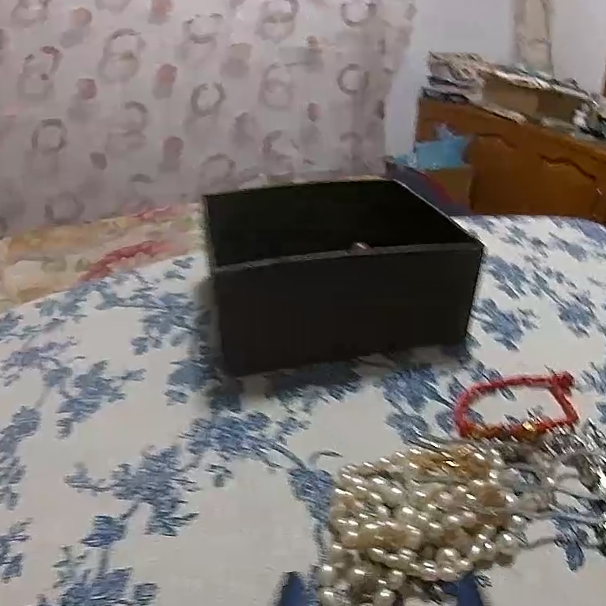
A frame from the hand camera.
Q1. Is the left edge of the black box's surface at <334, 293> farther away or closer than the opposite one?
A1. Closer

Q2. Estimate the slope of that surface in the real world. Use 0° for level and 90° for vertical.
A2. 89°

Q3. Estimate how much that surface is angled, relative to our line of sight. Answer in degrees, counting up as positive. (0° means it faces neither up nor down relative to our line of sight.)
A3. -29

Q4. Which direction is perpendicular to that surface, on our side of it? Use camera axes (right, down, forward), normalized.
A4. (0.22, 0.48, -0.85)

